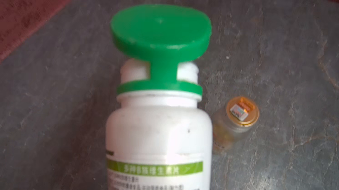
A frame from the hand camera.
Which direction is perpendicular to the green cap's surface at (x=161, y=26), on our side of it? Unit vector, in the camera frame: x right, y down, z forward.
(0.06, -0.71, -0.70)
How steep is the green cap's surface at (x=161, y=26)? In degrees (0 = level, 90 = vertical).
11 degrees.
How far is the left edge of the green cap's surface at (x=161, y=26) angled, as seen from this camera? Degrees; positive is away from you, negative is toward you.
-2
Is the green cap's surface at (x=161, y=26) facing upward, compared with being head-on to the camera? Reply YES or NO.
YES
